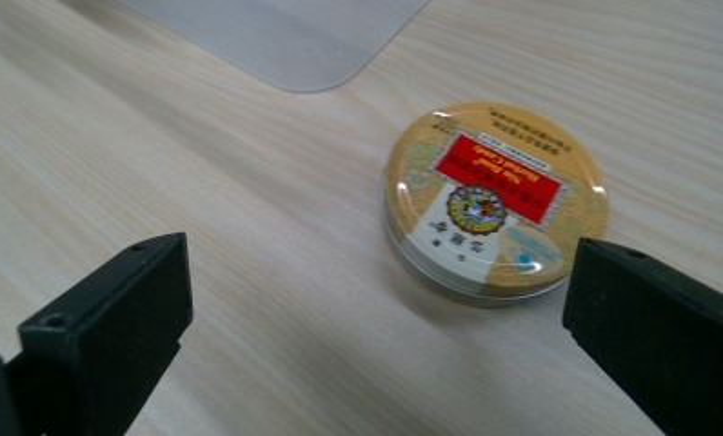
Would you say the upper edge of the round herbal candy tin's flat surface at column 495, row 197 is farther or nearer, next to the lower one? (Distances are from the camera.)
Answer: Farther
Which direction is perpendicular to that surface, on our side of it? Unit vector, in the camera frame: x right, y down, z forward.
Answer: (0.02, -0.46, -0.89)
